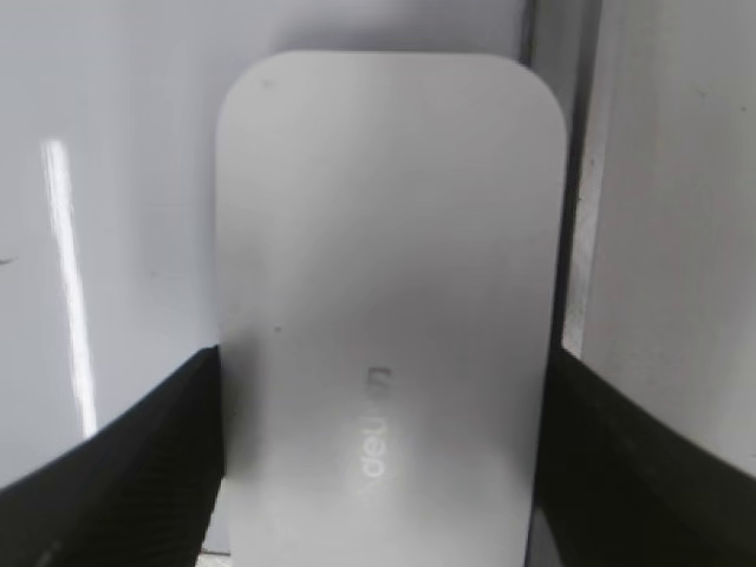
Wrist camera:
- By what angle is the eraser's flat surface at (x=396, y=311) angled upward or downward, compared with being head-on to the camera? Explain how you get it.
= Normal (right, down, forward): [-0.03, 0.19, -0.98]
Result: 14° down
